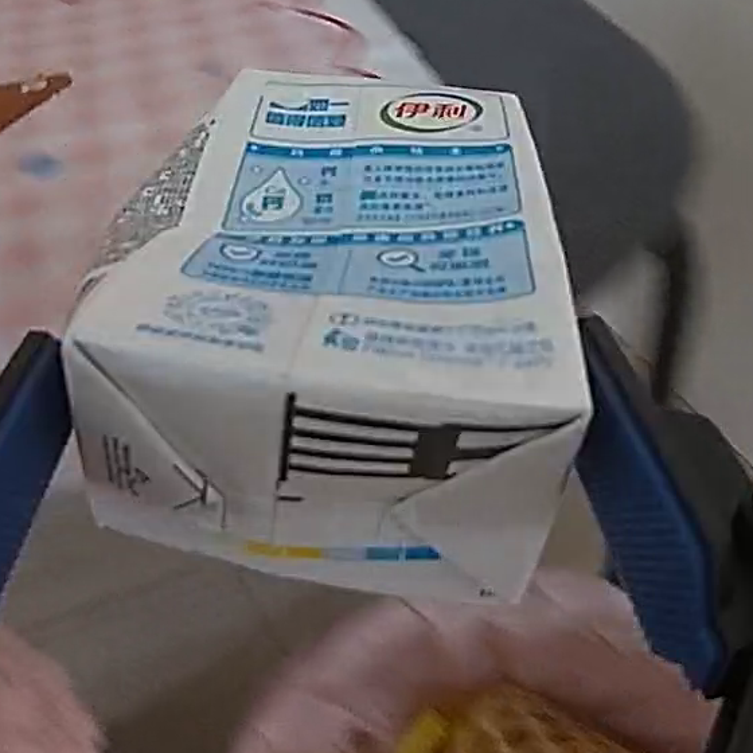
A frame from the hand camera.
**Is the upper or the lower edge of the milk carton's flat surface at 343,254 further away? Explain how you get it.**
Normal (right, down, forward): [0.05, -0.71, -0.70]
Result: upper

